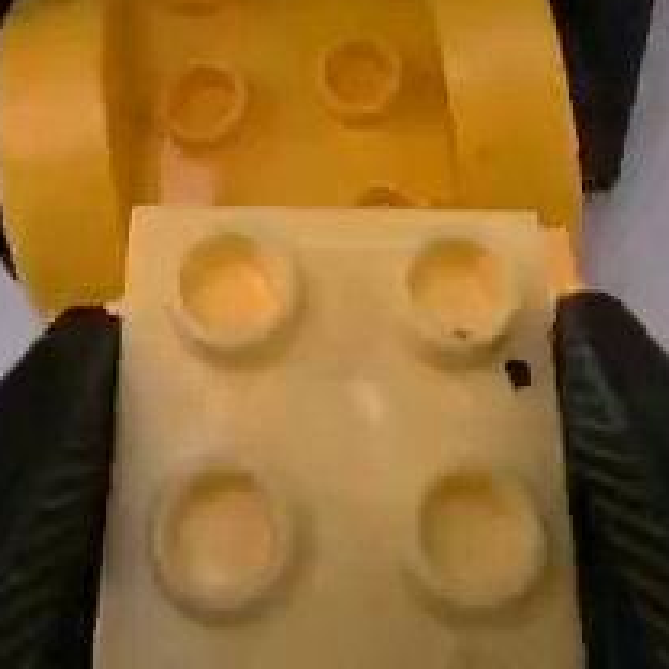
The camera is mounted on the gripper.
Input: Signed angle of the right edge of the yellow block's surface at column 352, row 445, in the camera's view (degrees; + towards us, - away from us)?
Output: -3
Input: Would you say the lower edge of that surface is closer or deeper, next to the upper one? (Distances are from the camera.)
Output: closer
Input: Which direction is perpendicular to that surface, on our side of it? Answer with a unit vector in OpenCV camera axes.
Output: (0.03, -0.25, -0.97)
